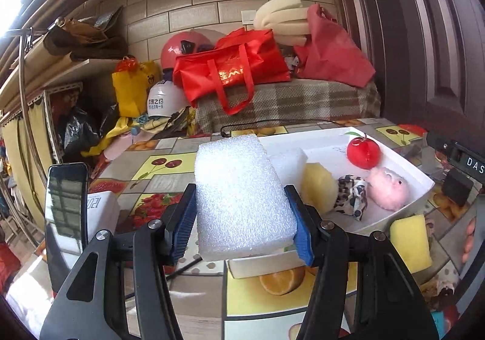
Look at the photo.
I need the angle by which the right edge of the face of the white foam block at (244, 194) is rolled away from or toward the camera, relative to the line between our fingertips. 7 degrees toward
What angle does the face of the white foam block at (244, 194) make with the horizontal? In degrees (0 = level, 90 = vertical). 18 degrees
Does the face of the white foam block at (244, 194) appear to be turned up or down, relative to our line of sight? Up
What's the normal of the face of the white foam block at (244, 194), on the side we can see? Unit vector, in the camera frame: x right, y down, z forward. [-0.11, -0.66, -0.75]
